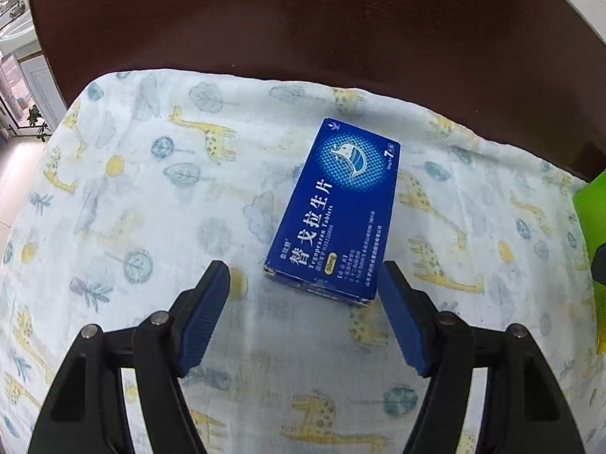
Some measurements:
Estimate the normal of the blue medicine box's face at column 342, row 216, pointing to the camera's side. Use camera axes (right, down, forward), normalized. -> x=0.09, y=-0.40, z=-0.91
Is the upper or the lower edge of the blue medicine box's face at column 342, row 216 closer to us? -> Lower
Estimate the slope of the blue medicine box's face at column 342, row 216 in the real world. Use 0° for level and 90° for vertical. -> 1 degree
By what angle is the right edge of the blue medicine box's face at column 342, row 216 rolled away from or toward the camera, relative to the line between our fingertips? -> Away by 5 degrees
